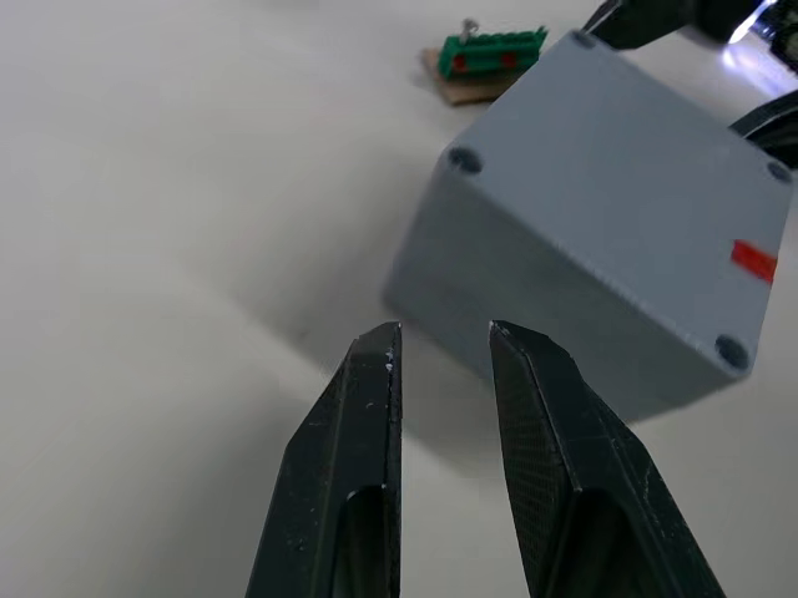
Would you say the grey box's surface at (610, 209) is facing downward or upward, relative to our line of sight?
upward
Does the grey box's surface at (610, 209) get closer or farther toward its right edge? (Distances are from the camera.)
farther
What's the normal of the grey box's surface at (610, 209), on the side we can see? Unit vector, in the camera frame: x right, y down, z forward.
x=0.27, y=-0.44, z=-0.86
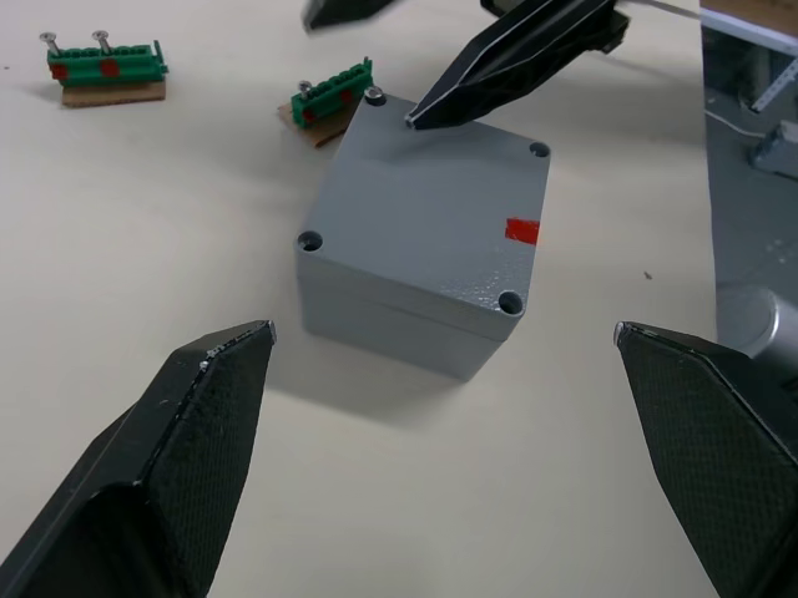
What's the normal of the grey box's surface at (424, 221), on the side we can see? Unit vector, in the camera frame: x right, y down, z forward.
x=0.14, y=-0.45, z=-0.88
